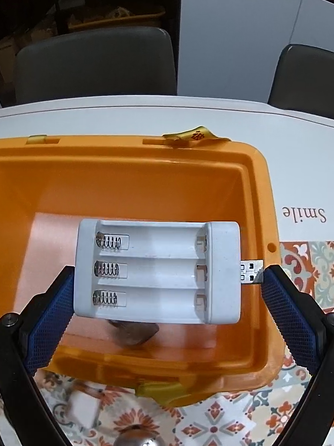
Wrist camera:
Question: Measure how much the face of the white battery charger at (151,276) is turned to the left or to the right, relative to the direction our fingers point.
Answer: Right by 3°.

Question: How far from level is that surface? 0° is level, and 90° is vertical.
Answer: 7°.

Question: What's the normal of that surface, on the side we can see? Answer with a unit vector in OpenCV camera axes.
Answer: [0.02, -0.30, -0.95]

